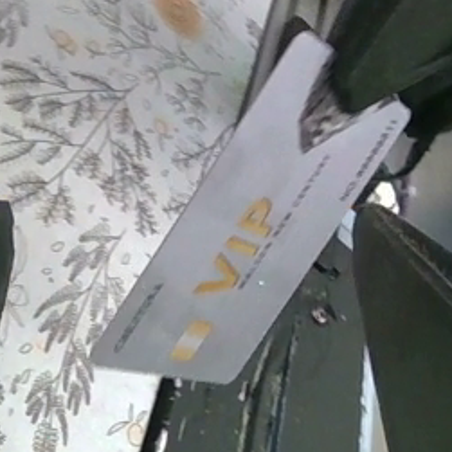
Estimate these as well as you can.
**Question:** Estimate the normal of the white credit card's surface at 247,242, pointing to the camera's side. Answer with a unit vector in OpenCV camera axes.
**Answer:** (0.50, 0.58, -0.64)

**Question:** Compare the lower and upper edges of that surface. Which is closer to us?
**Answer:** Upper.

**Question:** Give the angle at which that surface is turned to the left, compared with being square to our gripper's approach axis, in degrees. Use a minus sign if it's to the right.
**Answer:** -29

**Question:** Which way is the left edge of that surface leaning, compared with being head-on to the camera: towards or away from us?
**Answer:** Towards.

